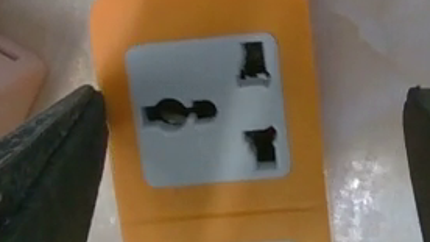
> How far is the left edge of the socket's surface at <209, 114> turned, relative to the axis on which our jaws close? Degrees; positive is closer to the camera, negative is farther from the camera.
-4
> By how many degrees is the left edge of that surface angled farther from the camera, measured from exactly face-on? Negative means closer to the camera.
9
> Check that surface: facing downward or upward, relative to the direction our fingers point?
upward
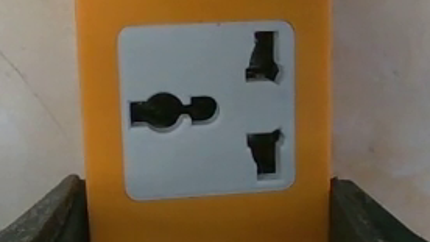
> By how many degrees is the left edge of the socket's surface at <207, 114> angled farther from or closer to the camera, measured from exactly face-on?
closer to the camera by 8°
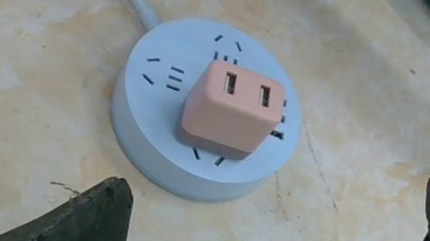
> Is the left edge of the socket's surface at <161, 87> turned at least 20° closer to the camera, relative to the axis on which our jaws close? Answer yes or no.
yes
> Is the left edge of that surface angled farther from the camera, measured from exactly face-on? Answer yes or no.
no
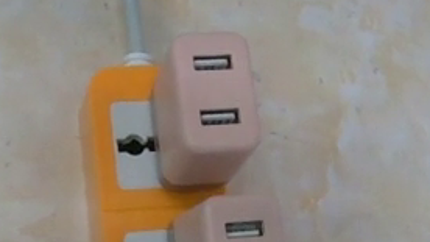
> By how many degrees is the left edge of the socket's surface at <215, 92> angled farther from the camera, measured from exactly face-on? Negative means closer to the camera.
-15
